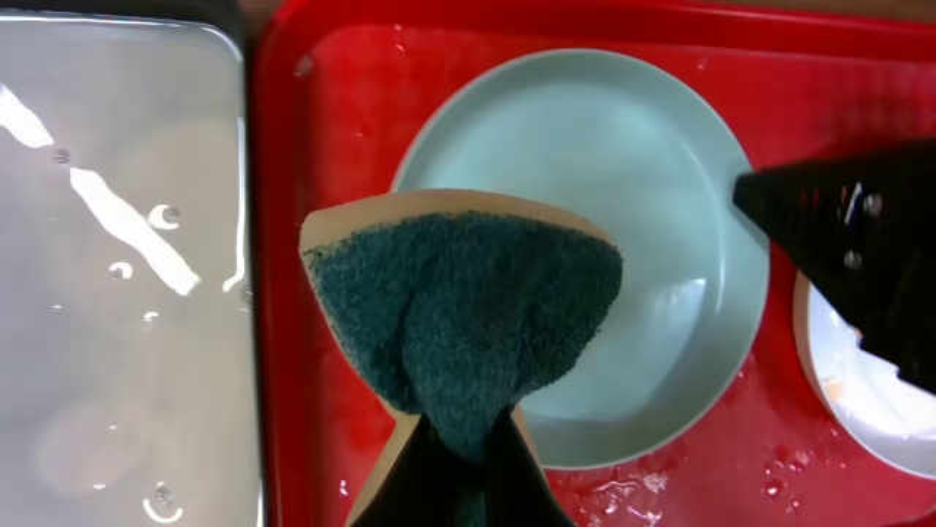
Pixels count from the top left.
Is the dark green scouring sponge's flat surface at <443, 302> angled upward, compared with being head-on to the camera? no
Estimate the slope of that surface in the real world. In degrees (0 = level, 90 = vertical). 12 degrees
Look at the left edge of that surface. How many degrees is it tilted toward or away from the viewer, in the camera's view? toward the viewer by 1 degree
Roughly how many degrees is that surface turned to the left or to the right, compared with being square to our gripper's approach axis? to the right by 4 degrees
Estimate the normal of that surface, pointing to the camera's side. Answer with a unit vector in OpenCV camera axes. (0.06, 0.19, -0.98)
